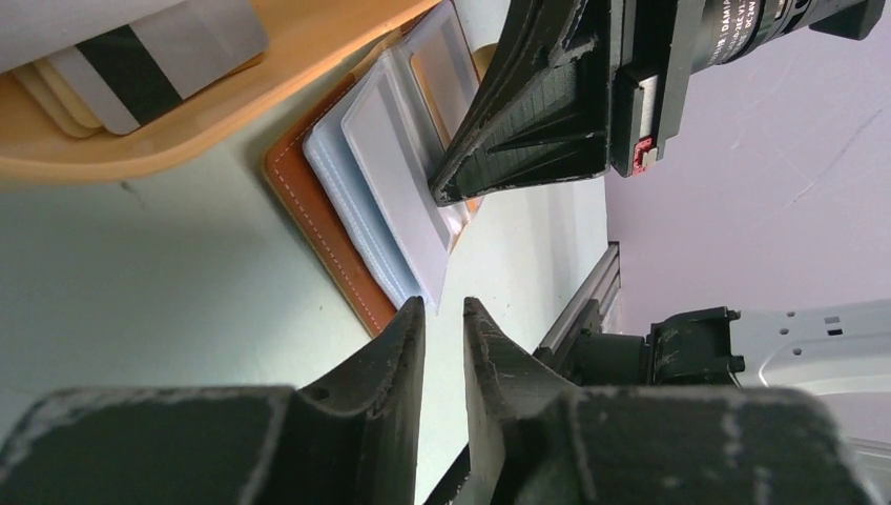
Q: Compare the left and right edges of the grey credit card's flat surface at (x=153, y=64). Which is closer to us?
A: Left.
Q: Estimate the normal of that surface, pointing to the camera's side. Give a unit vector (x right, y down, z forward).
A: x=0.87, y=0.01, z=-0.49
